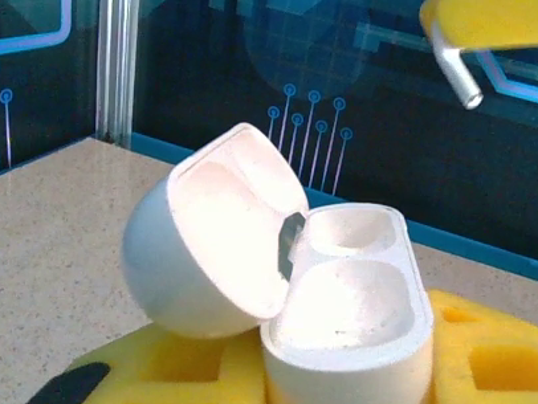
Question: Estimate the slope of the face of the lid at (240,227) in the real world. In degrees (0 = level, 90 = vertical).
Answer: 38°

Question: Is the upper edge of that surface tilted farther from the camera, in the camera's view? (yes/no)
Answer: yes

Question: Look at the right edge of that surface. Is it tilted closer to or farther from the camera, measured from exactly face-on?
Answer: farther

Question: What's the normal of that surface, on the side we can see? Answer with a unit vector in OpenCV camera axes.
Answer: [0.70, -0.62, -0.35]

